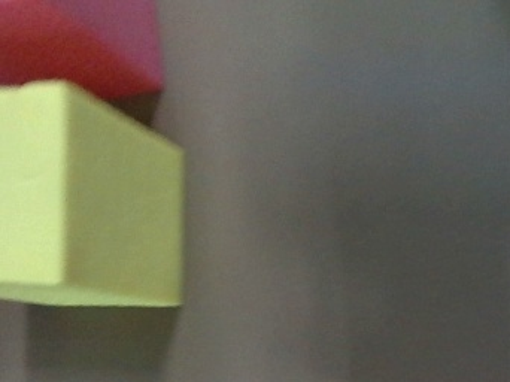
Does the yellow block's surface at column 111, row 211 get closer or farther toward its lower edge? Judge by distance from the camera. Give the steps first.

Normal (right, down, forward): (0.88, -0.09, -0.46)
Result: Closer

